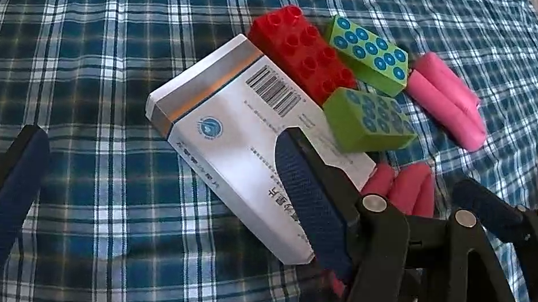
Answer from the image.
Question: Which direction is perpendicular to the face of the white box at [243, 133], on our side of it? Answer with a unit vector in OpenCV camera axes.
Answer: [0.36, -0.34, -0.87]

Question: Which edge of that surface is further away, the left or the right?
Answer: The right edge.

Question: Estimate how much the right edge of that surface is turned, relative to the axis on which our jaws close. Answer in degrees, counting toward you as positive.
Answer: -5

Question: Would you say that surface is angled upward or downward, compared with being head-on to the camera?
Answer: Upward.

